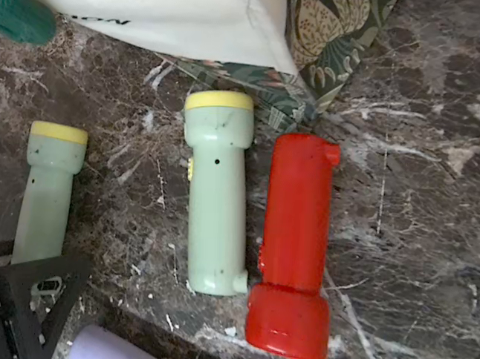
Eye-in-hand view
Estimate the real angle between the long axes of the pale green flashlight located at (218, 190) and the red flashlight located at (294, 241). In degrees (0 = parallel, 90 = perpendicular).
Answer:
11°.
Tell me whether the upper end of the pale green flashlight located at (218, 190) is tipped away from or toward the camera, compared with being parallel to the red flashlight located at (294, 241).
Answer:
Toward.
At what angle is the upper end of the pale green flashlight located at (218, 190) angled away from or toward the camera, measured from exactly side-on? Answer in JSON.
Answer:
{"direction": "none", "degrees": 0}
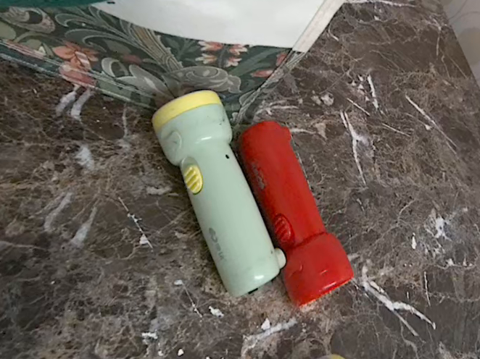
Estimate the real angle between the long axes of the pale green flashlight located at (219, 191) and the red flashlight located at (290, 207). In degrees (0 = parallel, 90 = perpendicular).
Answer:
13°.
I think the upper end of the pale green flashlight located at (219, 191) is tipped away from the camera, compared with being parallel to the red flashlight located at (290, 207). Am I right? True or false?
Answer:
False.
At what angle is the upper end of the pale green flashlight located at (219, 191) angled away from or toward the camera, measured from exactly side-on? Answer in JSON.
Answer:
{"direction": "away", "degrees": 6}
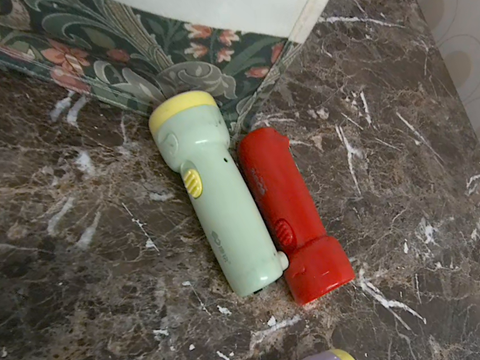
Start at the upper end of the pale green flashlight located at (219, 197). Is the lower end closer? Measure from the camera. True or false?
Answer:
True.
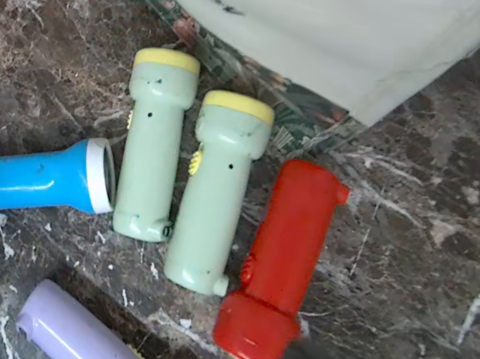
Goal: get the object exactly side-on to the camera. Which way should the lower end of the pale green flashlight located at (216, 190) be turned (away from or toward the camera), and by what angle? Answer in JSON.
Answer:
{"turn": "away", "degrees": 1}
